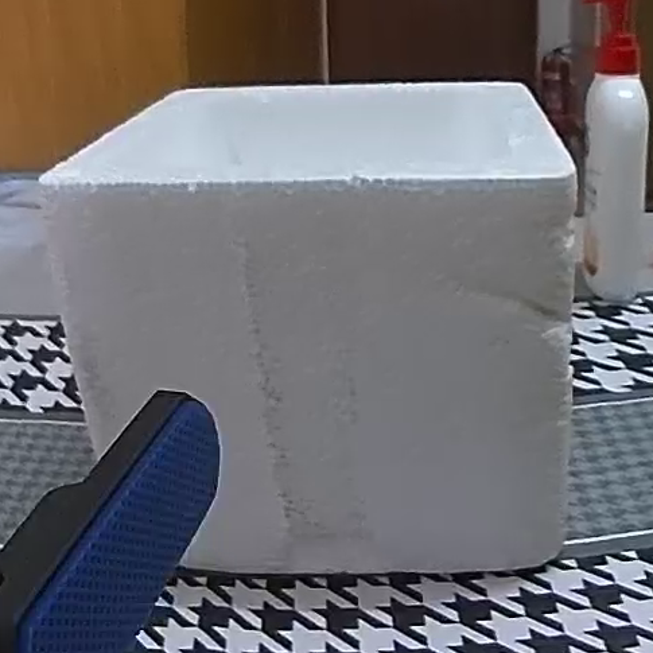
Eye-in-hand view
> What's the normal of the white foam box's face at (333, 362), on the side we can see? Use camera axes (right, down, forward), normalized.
x=-0.10, y=0.44, z=-0.89
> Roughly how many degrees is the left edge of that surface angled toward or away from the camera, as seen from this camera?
6° away.
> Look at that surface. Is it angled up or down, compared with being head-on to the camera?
Down.
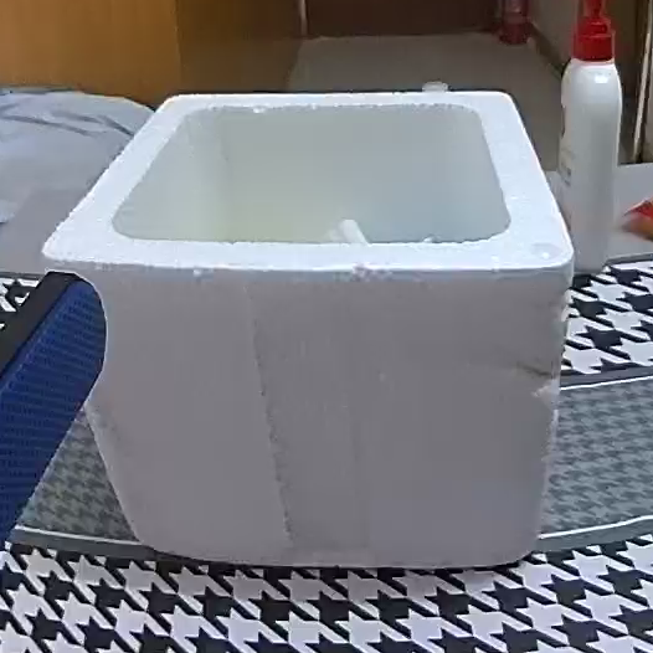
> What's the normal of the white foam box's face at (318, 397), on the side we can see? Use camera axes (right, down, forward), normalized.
x=-0.07, y=0.59, z=-0.81
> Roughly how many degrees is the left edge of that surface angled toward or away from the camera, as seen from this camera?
6° away.
